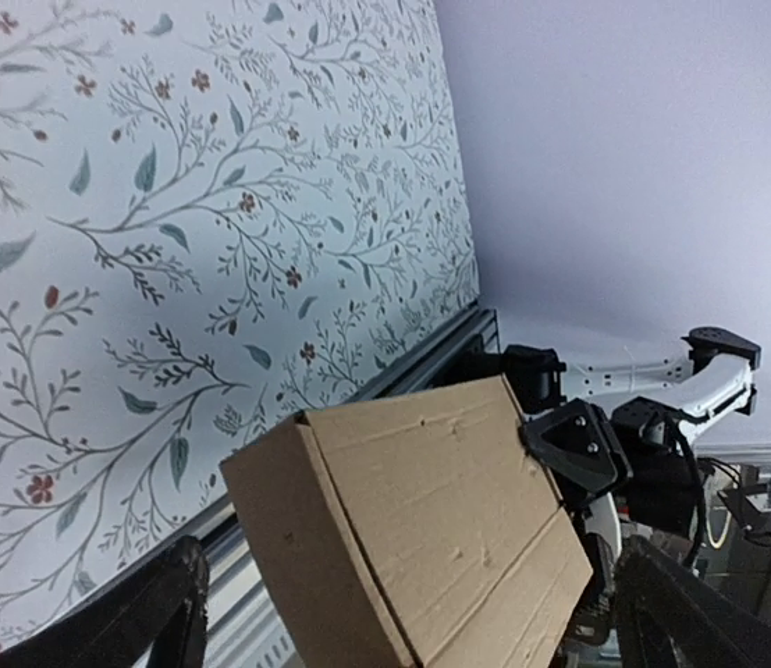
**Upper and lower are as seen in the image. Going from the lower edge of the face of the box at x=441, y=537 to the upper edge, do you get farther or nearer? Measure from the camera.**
farther

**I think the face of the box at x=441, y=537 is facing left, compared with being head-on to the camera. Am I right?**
no

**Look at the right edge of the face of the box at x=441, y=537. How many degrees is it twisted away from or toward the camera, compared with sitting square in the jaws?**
away by 48°

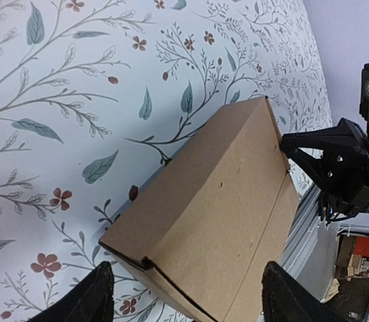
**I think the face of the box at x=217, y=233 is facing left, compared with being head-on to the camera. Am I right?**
no

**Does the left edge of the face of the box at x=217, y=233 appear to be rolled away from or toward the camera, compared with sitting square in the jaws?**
toward

